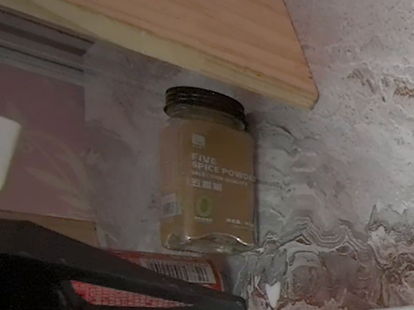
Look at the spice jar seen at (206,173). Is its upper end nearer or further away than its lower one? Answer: Further away
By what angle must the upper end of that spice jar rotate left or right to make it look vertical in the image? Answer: 0°
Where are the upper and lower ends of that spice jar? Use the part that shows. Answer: (206,89) and (206,253)
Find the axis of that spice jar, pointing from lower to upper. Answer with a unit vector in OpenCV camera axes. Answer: x=0.09, y=-0.95, z=0.29
